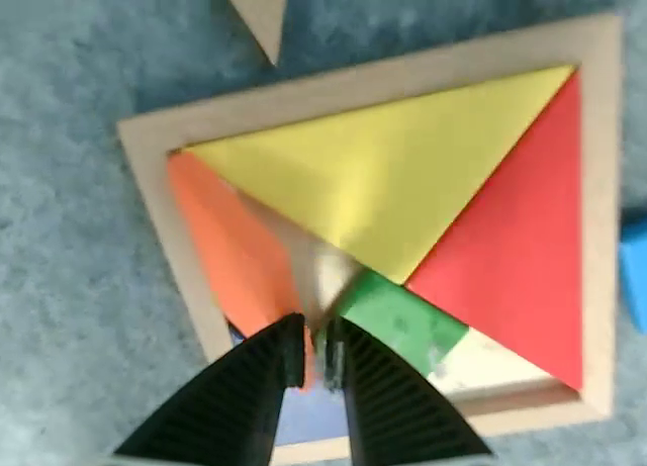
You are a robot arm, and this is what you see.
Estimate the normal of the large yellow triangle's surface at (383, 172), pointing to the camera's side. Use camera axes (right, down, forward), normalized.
[-0.04, 0.35, -0.94]
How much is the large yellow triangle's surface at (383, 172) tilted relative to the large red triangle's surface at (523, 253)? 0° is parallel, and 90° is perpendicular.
1°
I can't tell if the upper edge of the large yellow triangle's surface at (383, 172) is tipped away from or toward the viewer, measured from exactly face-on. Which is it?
toward the viewer
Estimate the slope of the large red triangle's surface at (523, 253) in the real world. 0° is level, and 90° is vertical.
1°
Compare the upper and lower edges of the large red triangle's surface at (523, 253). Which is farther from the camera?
the lower edge
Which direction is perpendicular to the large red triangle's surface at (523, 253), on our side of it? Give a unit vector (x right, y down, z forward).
[-0.02, 0.36, -0.93]
